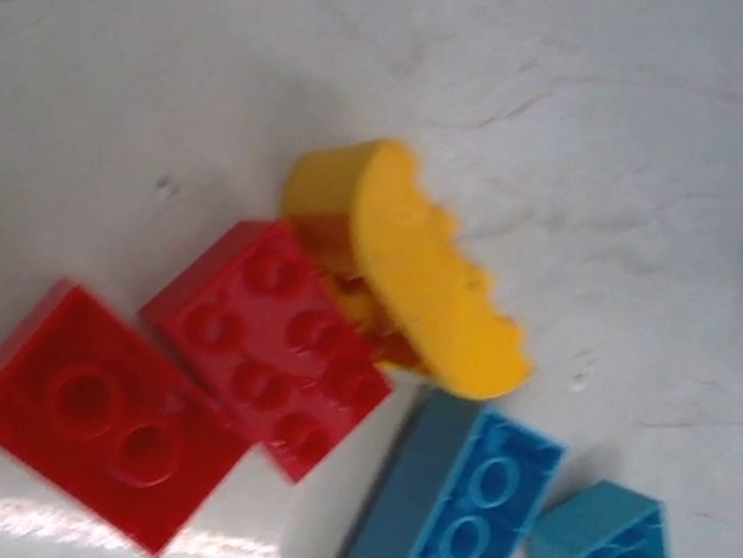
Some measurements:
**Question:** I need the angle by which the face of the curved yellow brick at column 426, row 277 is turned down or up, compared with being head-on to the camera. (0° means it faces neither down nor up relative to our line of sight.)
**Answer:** down by 6°

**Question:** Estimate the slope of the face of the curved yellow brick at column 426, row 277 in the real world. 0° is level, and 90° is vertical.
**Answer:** 1°

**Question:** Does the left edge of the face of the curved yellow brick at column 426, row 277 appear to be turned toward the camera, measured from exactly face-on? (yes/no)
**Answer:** yes

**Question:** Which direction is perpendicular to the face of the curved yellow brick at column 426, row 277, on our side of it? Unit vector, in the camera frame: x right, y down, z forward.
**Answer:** (0.55, 0.08, -0.83)

